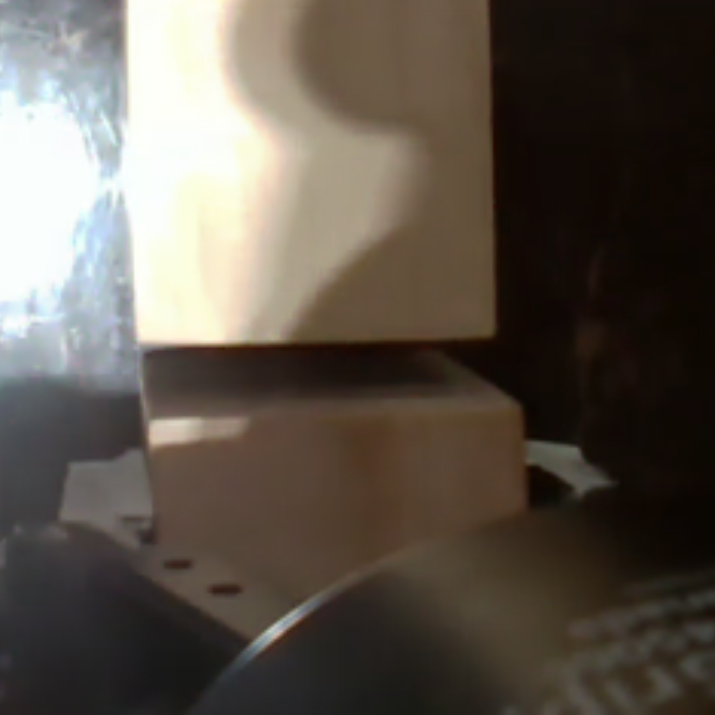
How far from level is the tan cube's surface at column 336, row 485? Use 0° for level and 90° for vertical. 3 degrees
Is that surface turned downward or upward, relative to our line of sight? Downward
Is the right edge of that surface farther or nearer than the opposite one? Farther
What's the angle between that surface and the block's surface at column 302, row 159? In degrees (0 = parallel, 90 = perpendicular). 2 degrees
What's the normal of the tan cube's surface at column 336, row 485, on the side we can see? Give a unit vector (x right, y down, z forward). (0.15, 0.19, -0.97)
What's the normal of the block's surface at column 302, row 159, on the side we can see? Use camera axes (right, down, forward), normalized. (0.17, 0.15, -0.97)
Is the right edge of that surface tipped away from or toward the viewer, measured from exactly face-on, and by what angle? 8 degrees away from the viewer
